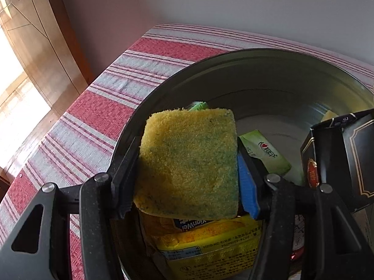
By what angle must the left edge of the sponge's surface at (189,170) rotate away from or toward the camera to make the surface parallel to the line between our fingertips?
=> turn it 3° toward the camera
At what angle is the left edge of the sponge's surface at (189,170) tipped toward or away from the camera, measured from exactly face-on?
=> 1° away from the camera
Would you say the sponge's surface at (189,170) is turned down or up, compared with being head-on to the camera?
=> up
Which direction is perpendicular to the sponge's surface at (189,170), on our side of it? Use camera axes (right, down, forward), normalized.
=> [-0.03, -0.40, -0.92]
